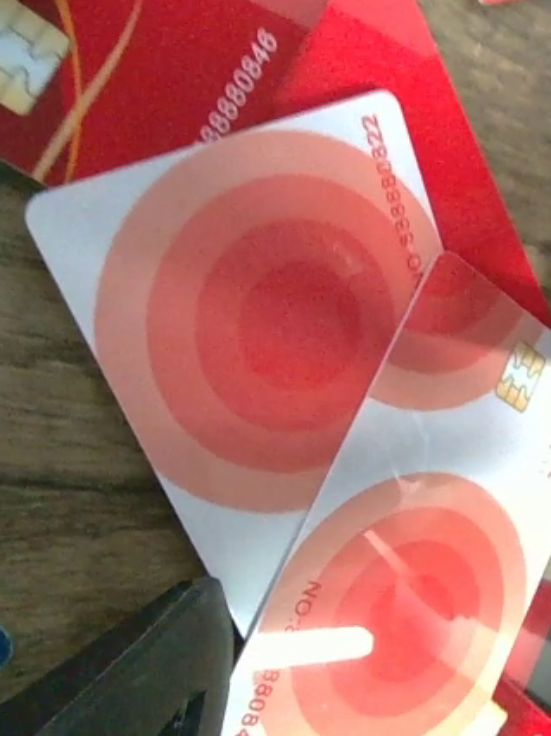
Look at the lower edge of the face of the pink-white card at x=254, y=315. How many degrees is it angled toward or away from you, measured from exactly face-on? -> away by 4 deg
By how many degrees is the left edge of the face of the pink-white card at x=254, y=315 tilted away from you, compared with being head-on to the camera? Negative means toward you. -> -21
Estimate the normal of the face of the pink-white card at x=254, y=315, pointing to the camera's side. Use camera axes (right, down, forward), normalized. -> [0.39, 0.13, -0.91]
